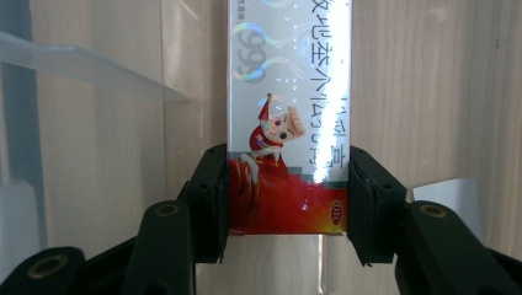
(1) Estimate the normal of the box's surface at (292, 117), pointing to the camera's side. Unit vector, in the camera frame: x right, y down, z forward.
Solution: x=-0.02, y=0.05, z=-1.00
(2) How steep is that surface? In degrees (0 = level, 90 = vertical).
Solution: 3°
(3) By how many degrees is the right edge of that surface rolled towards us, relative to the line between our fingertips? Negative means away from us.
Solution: 2
